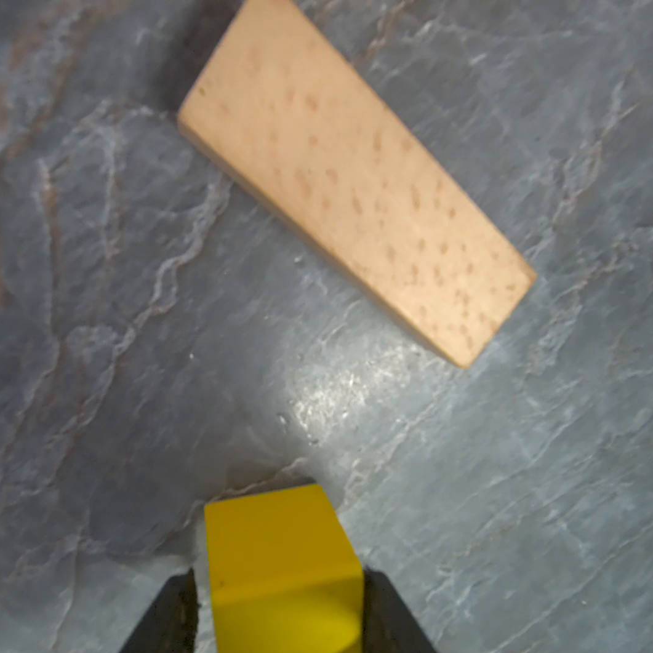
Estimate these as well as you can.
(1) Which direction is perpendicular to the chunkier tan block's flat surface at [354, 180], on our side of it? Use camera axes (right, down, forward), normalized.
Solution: [0.32, 0.23, -0.92]
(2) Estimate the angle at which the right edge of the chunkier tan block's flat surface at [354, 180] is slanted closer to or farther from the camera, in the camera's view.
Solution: farther by 22 degrees
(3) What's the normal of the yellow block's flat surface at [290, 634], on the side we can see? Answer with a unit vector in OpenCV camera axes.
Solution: [0.31, 0.14, -0.94]
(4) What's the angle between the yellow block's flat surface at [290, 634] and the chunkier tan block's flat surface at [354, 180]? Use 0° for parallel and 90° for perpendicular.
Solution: 5 degrees
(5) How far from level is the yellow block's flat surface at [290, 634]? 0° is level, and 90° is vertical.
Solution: 5 degrees
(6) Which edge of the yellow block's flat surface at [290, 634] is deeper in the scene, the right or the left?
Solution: right
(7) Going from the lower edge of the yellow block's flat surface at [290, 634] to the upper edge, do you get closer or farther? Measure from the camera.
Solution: closer
